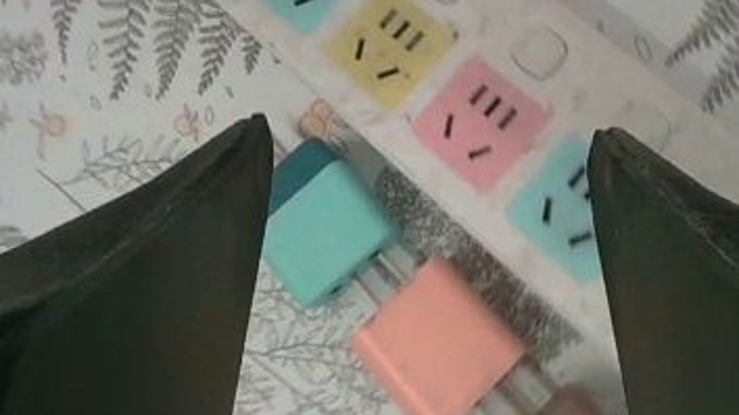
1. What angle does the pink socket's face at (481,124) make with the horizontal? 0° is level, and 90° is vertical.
0°
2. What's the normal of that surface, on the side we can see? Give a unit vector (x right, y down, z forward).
x=-0.25, y=-0.08, z=-0.96
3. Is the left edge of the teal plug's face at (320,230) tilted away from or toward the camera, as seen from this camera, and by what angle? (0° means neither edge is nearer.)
15° away
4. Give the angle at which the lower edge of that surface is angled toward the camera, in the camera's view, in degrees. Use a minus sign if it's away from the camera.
0
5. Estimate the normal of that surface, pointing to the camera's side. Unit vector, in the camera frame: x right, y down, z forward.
x=-0.20, y=-0.03, z=-0.98
